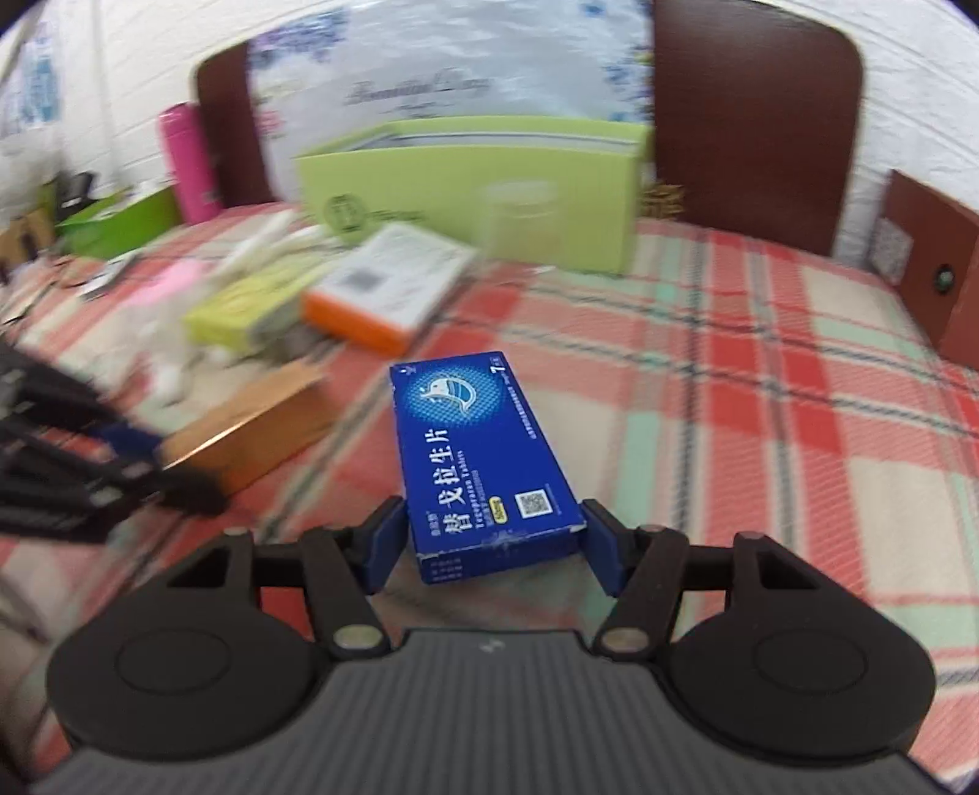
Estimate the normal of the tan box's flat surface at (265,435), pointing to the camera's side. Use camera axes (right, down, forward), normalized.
[0.69, 0.40, -0.60]
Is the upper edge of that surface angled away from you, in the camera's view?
No
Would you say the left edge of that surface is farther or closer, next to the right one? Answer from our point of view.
Closer
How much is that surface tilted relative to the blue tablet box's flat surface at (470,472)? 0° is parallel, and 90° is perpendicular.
85 degrees
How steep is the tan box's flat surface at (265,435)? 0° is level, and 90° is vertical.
85 degrees
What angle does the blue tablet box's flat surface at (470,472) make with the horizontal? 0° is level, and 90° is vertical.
3 degrees
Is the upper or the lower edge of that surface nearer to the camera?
Lower
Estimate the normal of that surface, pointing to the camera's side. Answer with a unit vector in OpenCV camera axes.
[-0.01, -0.76, -0.65]
